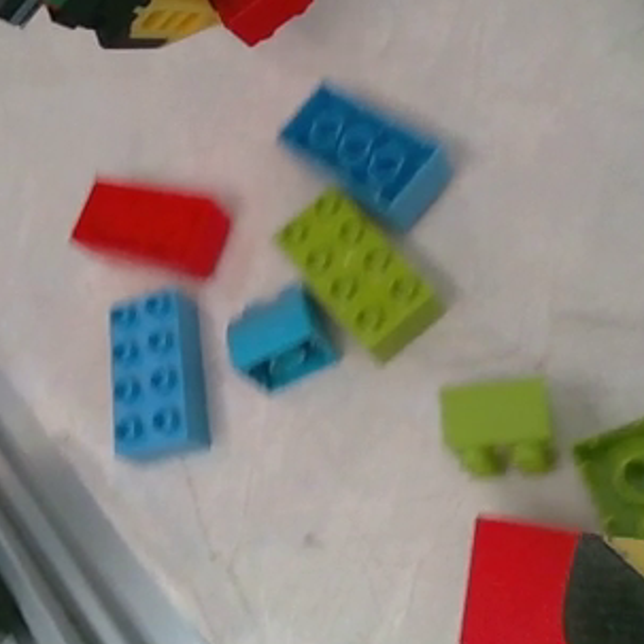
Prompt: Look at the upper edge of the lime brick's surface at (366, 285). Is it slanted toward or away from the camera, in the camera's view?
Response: Away from the camera.

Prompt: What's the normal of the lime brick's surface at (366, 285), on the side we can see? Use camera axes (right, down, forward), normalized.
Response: (-0.35, -0.32, -0.88)

